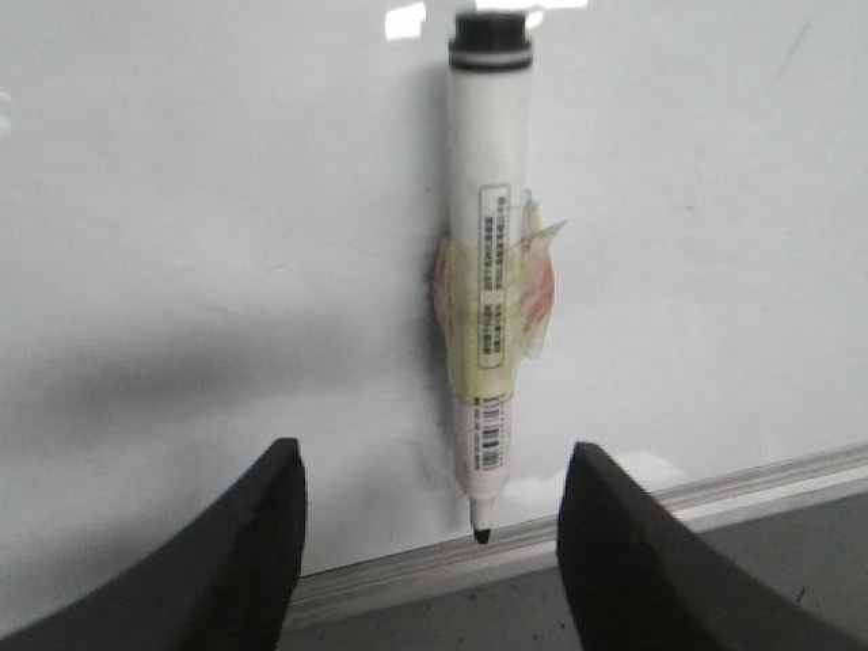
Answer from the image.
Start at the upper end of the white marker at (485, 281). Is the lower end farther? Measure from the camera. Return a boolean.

true

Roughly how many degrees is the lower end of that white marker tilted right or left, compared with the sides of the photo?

left by 1°

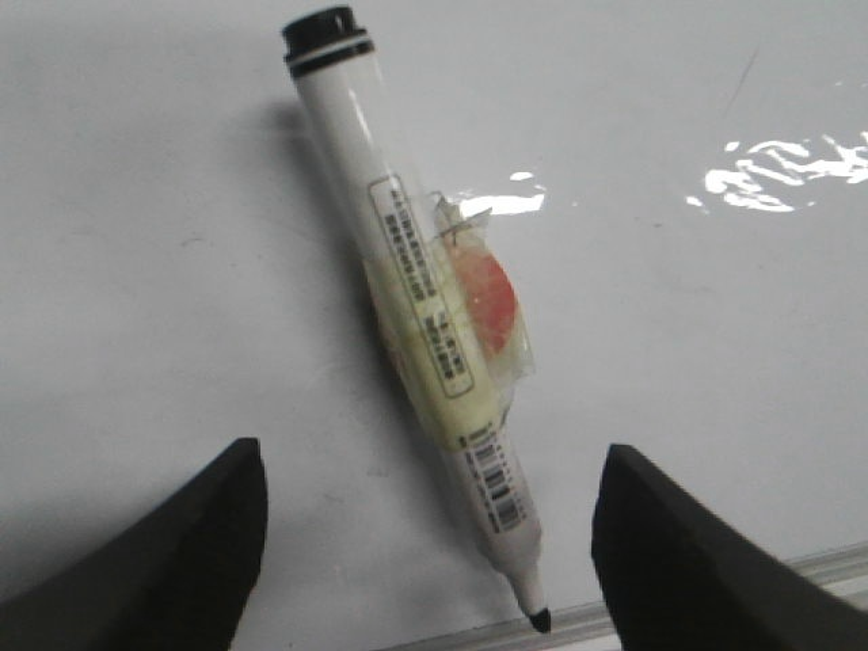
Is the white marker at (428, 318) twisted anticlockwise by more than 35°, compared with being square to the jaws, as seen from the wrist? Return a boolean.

false

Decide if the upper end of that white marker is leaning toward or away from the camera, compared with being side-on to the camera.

toward

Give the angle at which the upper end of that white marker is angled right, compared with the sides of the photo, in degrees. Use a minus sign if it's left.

-20

